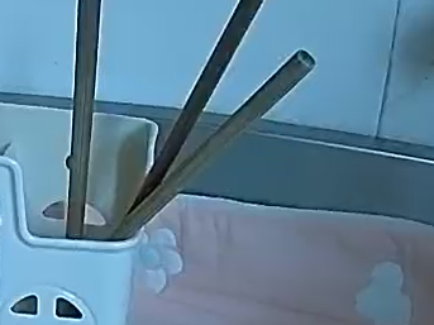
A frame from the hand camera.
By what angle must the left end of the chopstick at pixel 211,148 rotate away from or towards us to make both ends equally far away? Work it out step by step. Ends: left 111,241; right 310,55
Axis, right to left (right, down, forward): (-0.60, 0.54, 0.59)
Result: turn it towards us by 37°
